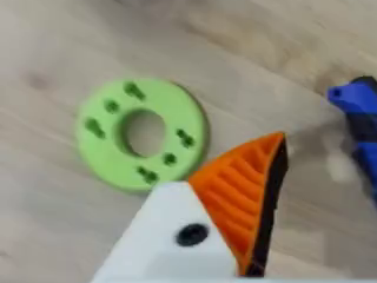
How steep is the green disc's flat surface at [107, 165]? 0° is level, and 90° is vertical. 1°
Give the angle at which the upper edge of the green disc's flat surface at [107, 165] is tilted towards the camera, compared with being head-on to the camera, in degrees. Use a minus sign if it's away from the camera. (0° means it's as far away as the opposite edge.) 4
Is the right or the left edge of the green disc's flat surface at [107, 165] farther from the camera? the left edge
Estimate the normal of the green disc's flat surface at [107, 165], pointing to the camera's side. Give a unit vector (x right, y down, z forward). [-0.21, 0.01, -0.98]
